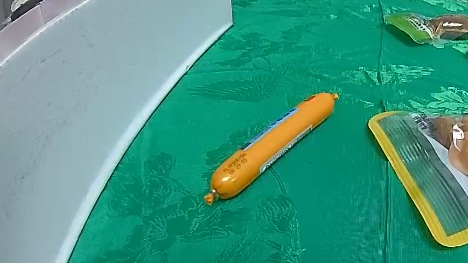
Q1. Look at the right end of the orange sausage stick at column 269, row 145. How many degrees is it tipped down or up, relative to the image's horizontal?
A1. up by 39°

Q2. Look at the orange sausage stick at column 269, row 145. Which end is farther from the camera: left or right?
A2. right

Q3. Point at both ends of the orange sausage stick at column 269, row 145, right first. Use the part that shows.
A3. column 337, row 94 and column 205, row 201

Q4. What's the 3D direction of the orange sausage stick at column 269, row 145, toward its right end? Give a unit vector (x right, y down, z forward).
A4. x=0.72, y=-0.52, z=0.46

